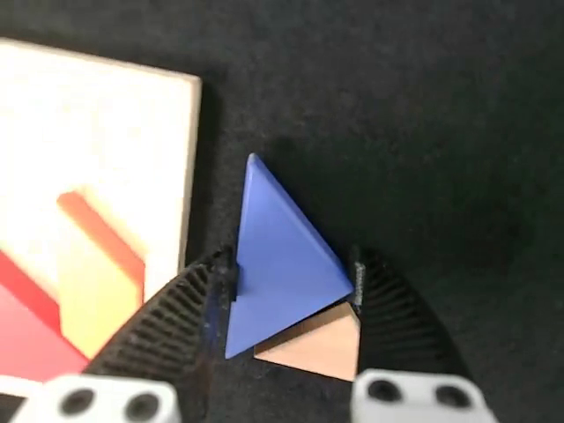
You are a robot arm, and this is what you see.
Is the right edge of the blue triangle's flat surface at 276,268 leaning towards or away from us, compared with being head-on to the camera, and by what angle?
Towards by 7 degrees.
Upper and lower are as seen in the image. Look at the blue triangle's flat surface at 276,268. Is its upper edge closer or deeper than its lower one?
Closer.
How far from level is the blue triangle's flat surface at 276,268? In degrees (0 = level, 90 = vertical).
4 degrees.
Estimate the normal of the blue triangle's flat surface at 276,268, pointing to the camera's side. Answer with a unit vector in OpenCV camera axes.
[-0.08, 0.44, -0.89]
